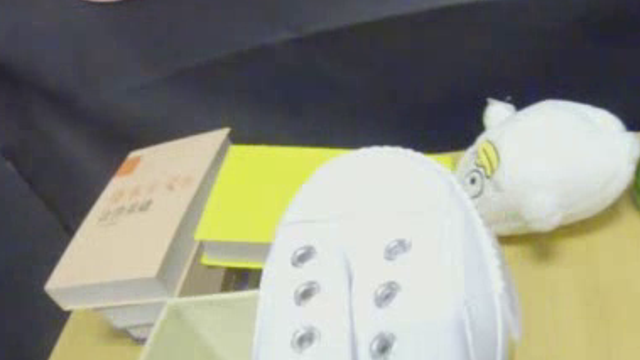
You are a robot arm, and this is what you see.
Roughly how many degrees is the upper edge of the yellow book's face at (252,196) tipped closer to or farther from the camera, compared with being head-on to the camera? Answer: farther by 50°
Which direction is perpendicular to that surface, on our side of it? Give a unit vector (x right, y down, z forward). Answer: (-0.01, -0.78, -0.62)
